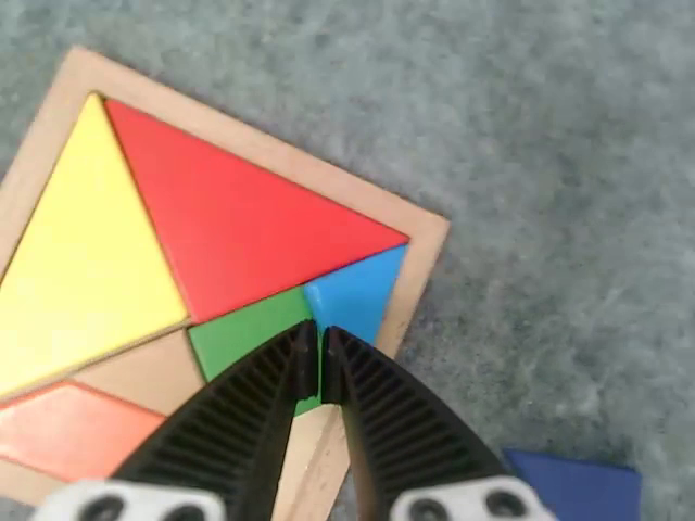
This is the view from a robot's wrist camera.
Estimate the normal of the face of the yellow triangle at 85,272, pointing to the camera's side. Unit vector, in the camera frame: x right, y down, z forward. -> x=0.13, y=0.00, z=-0.99
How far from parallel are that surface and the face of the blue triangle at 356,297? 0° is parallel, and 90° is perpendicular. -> 4°
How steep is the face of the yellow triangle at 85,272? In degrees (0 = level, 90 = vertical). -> 0°
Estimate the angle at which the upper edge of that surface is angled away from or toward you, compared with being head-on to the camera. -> toward me by 1°
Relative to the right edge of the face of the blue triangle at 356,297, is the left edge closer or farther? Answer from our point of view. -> closer
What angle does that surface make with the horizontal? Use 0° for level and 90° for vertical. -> 4°
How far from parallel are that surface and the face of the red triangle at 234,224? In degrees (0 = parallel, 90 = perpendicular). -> 4°
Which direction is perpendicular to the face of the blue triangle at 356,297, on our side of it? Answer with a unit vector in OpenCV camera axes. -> x=0.18, y=-0.05, z=-0.98
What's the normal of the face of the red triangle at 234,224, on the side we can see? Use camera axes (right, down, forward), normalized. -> x=0.13, y=0.00, z=-0.99
